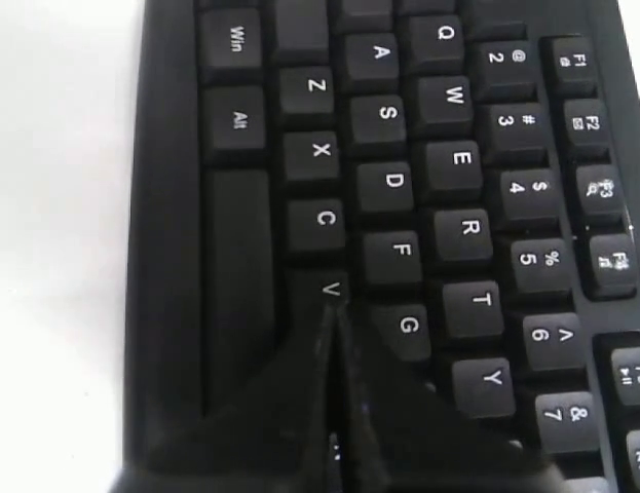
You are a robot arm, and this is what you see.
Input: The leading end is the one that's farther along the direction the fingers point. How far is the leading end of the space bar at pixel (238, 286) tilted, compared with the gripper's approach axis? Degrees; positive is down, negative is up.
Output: -58
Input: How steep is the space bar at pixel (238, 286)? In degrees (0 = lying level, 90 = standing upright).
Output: 1 degree
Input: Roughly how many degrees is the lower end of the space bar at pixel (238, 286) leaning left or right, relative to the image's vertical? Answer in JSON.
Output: {"direction": "left", "degrees": 2}
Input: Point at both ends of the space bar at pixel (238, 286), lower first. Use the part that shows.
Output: (232, 411) and (243, 169)
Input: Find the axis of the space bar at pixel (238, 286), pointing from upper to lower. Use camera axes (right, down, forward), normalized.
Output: (-0.01, 0.99, -0.16)
